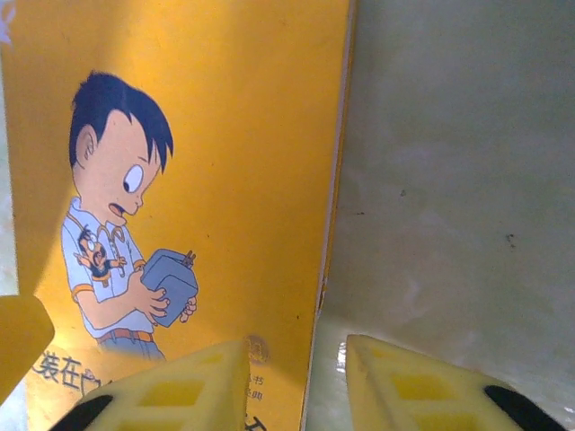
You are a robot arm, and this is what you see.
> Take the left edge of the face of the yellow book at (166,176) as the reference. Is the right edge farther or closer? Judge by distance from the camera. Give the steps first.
Normal (right, down, forward): (-0.39, 0.14, -0.91)
Result: closer
